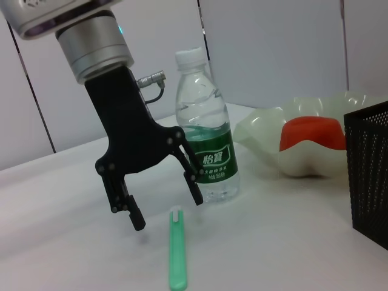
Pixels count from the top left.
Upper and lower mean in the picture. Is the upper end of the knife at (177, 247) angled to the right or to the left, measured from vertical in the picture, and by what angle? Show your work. Ends: upper (175, 206); lower (178, 290)
Result: Left by 2°
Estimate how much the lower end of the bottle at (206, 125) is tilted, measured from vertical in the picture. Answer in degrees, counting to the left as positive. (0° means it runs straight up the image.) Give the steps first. Ends: lower (229, 199); upper (183, 50)
Result: -17
